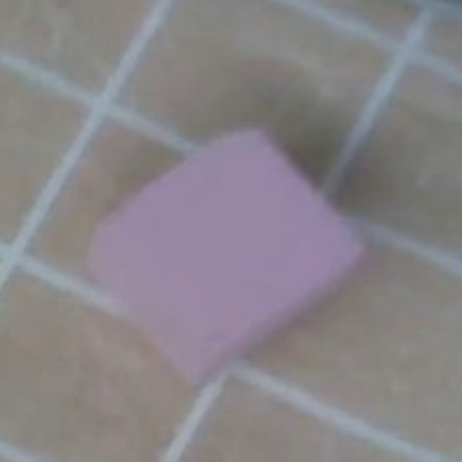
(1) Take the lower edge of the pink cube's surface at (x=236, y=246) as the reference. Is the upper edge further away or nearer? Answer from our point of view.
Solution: further away
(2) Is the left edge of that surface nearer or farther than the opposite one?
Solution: nearer
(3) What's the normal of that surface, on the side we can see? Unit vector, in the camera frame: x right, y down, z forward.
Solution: [0.13, -0.28, -0.95]
